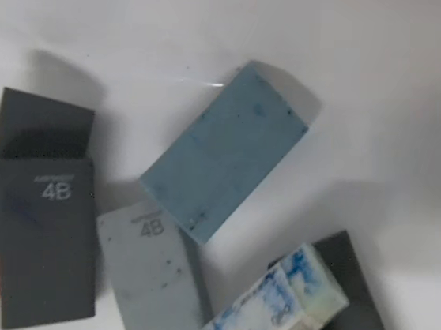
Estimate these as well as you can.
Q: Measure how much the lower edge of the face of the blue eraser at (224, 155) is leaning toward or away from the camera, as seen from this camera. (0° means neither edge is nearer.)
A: away from the camera by 6°
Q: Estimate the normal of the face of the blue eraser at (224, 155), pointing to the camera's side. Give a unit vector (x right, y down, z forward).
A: x=-0.05, y=0.12, z=-0.99
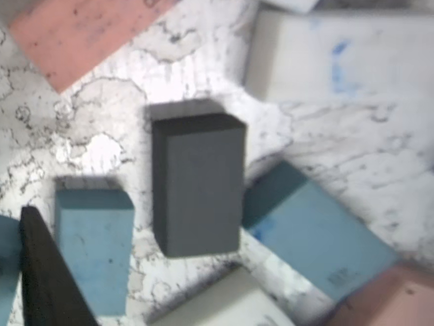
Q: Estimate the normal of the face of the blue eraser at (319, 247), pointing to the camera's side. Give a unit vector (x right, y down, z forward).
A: x=0.50, y=0.55, z=-0.67
